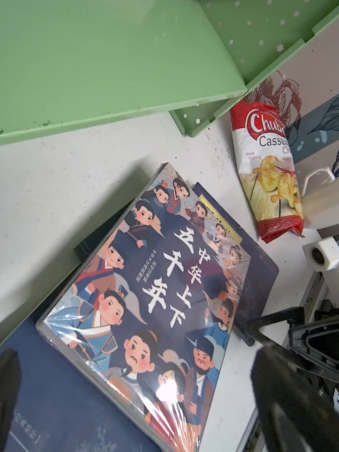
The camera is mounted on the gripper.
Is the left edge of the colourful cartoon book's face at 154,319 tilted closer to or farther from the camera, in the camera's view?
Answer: Closer
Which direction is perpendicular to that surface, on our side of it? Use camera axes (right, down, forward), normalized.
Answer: x=0.63, y=-0.34, z=-0.70
